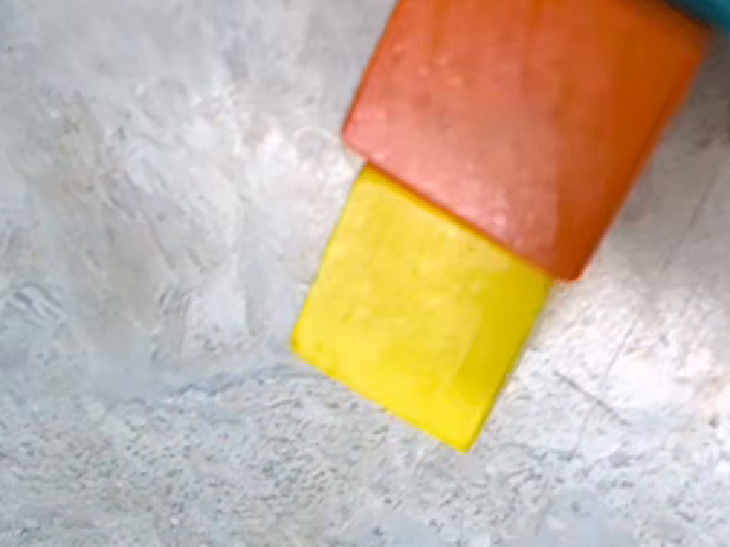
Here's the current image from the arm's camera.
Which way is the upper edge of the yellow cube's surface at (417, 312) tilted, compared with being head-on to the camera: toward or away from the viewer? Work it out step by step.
Normal (right, down, forward): x=-0.34, y=0.40, z=-0.85
Result: toward
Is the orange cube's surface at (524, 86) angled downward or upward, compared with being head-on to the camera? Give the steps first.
Normal (right, down, forward): x=-0.34, y=0.36, z=-0.87
Result: down
